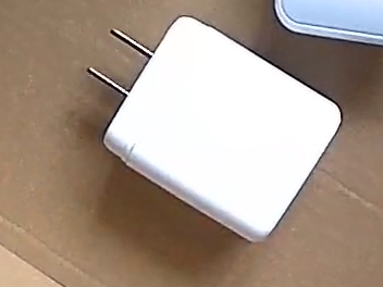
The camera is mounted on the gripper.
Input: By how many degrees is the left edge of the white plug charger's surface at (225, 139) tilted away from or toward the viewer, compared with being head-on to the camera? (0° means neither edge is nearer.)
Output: Away from the viewer by 3 deg
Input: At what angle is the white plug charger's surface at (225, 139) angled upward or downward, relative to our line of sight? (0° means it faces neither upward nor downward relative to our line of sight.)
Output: Downward by 4 deg
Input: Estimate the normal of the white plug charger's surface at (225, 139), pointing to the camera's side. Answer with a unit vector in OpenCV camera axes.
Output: x=-0.11, y=0.08, z=-0.99
